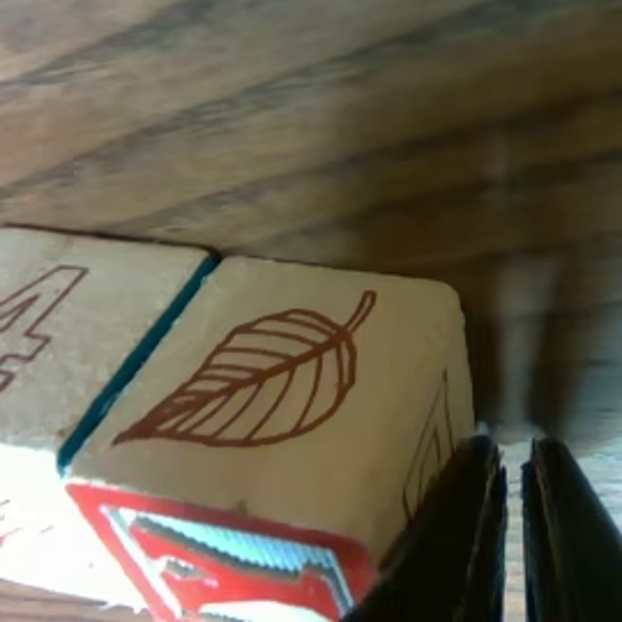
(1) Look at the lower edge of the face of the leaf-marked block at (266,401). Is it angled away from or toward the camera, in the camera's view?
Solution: Toward.
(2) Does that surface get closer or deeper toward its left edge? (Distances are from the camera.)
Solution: Deeper.
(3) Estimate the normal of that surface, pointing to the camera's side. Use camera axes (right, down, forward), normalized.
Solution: (-0.21, -0.66, -0.72)
